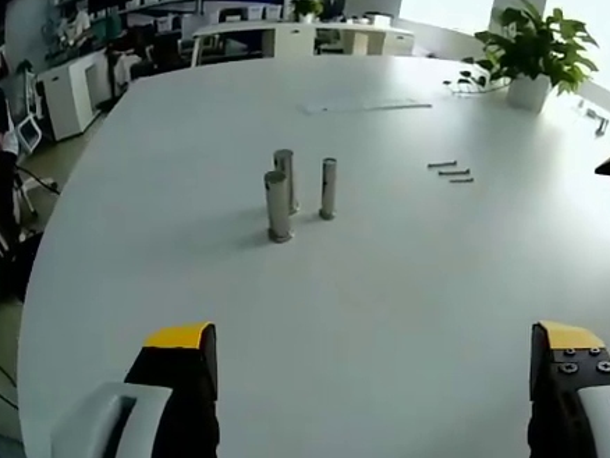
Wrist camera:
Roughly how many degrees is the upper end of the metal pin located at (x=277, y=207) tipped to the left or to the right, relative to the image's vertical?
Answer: 5 deg to the left.
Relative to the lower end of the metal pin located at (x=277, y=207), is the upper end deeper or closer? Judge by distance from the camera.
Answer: Closer.
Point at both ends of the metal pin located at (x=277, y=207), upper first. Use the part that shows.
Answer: (x=275, y=171) and (x=281, y=242)
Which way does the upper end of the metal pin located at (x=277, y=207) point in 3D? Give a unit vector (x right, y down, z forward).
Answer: x=-0.02, y=-0.76, z=-0.65
